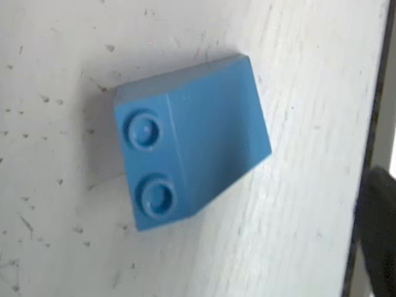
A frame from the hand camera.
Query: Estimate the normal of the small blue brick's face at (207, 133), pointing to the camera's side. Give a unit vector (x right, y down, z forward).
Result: x=0.76, y=0.04, z=-0.64
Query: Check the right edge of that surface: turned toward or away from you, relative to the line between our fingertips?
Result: Away from me
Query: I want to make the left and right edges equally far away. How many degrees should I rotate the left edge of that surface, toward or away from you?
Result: Turn it away from me by 51°
